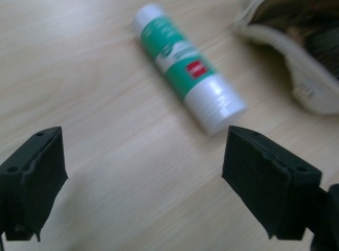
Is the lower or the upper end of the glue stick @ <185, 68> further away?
upper
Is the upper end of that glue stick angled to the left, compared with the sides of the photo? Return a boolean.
true
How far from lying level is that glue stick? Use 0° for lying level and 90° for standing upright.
0°
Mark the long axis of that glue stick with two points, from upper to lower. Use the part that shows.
<139, 11> and <231, 124>
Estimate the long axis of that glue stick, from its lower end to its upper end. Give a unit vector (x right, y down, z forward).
[-0.53, -0.80, 0.30]
